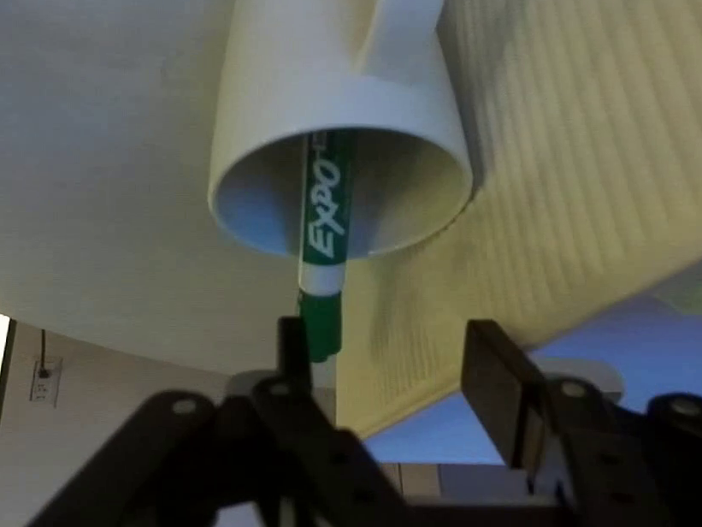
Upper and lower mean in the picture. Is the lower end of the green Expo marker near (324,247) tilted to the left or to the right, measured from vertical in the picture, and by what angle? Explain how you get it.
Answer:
Ends: lower (319,362); upper (328,130)
Result: left by 2°
